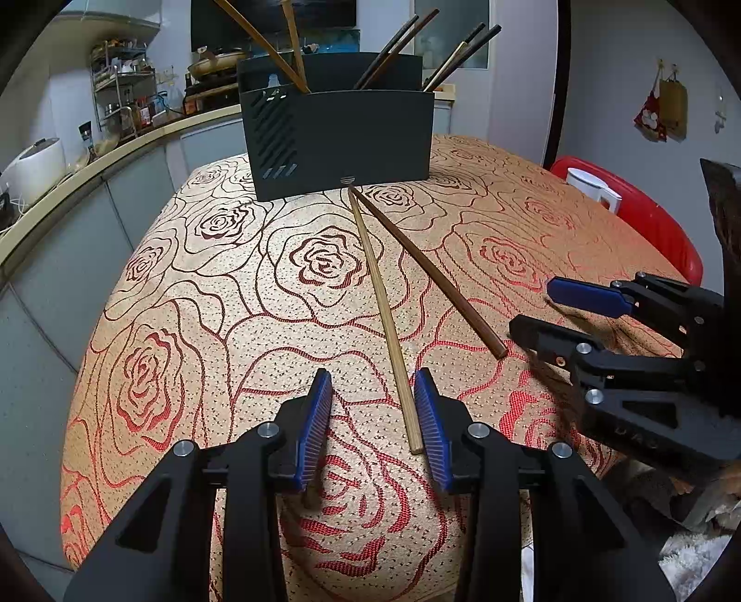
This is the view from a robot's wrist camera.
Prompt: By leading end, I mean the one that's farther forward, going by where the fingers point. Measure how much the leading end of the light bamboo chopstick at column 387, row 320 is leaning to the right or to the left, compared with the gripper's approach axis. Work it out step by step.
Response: Ends: upper column 351, row 188; lower column 420, row 453
Axis, lower to upper (right, down, forward): (-0.15, -0.68, 0.72)
Fingers: (-0.01, -0.24, 0.97)
Result: 9 deg to the left.

